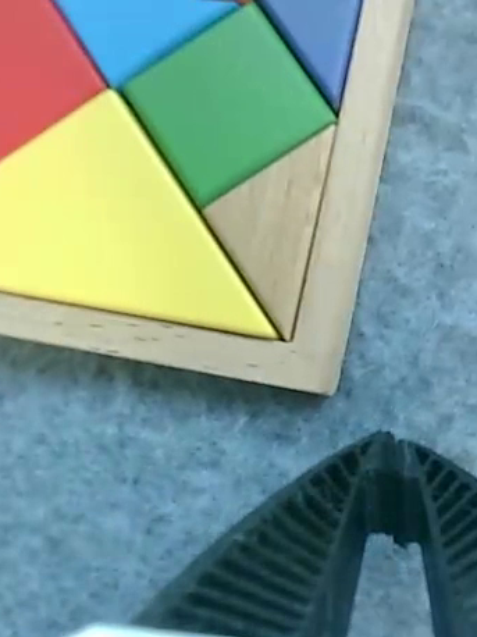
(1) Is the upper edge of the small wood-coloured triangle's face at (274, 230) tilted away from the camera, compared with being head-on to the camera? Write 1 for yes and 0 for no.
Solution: 1
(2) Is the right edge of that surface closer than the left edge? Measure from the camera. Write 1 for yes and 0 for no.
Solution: 1
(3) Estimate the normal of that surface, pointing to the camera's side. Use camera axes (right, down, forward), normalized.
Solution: (-0.31, -0.13, -0.94)
